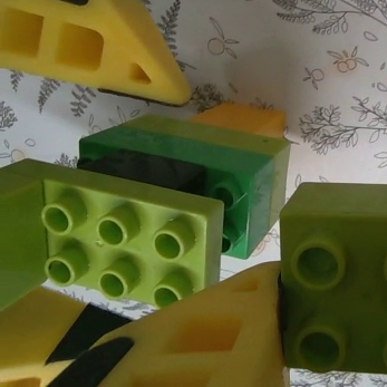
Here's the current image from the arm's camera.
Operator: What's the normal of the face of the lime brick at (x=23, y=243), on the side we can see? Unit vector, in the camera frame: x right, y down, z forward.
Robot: [0.82, 0.21, -0.53]
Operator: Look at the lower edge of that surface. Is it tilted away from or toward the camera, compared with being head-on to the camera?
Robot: away from the camera
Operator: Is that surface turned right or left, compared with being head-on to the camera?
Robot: right
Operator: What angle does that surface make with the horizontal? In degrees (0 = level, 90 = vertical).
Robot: 85°
